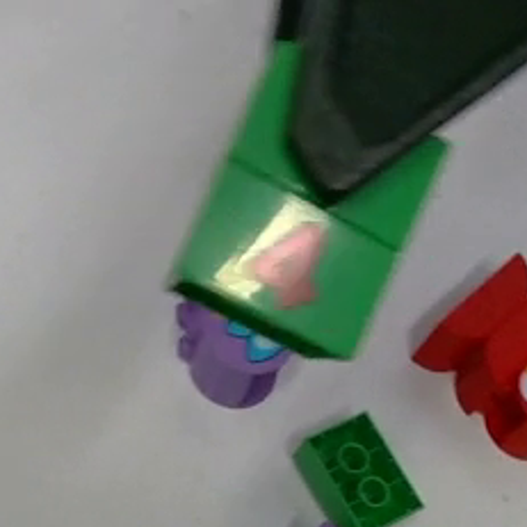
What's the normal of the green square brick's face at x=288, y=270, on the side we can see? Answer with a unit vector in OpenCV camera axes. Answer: [0.17, -0.01, -0.99]
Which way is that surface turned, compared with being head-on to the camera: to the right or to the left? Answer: to the right
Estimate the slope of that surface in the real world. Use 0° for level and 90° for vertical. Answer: 35 degrees
